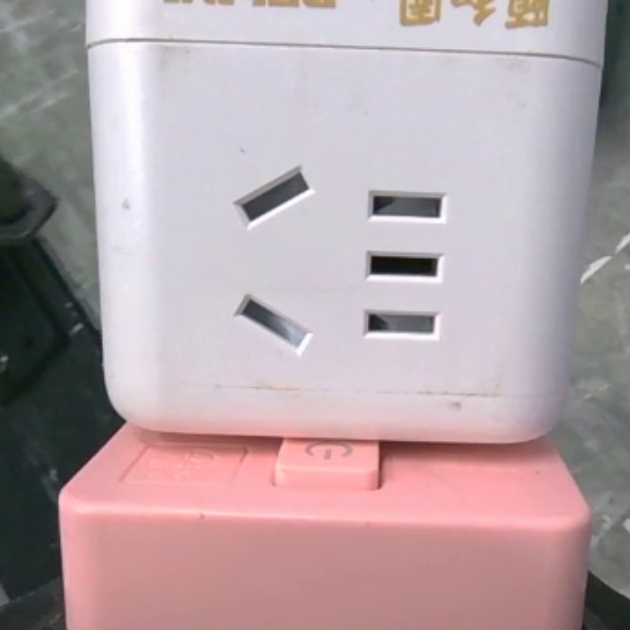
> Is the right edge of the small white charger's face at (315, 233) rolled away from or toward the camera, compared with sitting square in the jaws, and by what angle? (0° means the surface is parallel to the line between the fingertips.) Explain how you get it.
Normal (right, down, forward): (-0.05, 0.12, -0.99)
Line between the fingertips: (1.00, -0.01, -0.08)
Result: 1° away
